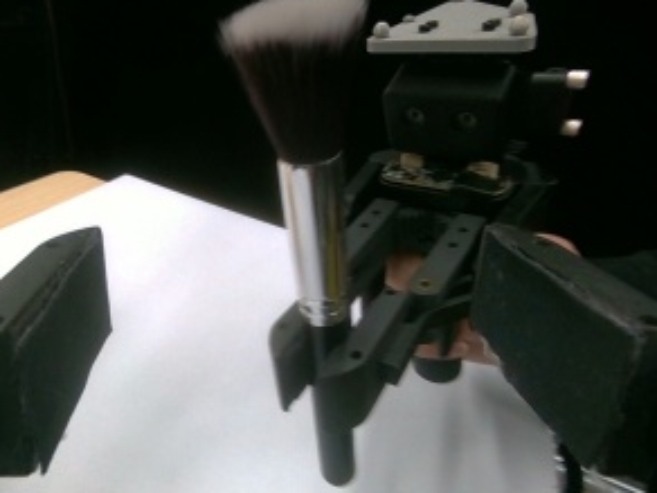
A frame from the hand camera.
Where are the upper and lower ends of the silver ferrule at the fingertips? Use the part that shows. column 310, row 157 and column 328, row 325
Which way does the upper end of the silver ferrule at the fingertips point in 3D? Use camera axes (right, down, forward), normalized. (-0.07, -0.78, -0.63)
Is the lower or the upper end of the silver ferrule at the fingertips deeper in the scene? Lower.
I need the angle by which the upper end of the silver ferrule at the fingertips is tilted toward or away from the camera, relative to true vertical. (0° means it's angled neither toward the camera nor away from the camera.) 12° toward.
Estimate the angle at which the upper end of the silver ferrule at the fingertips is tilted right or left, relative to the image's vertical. 6° left.
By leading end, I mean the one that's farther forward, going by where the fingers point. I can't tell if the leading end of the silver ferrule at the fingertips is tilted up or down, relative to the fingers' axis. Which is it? Down.
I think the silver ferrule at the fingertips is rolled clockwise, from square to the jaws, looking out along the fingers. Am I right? No.
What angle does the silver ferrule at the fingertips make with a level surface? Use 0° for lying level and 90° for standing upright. 71°.
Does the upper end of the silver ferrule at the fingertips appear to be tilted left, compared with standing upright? Yes.
